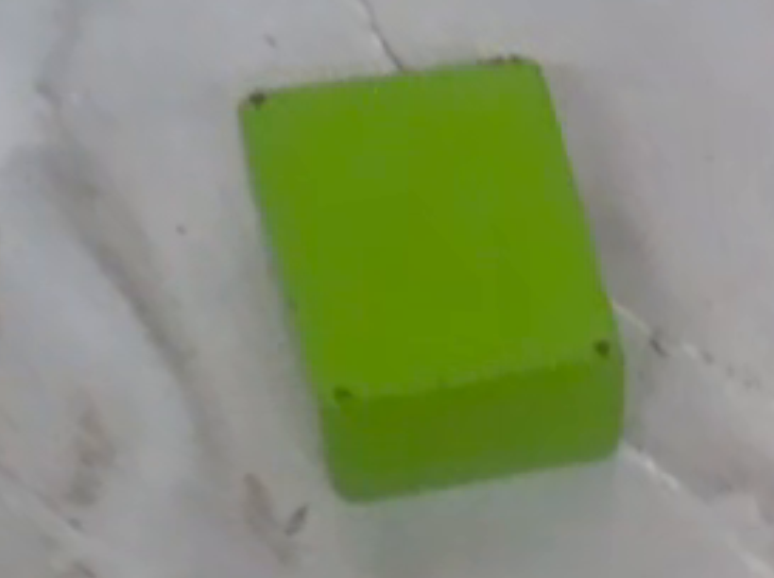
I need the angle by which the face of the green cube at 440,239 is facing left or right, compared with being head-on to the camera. left by 2°
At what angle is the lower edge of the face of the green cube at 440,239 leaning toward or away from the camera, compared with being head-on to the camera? toward by 36°
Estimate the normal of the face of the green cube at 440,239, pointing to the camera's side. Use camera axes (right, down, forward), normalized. x=-0.06, y=-0.57, z=-0.82
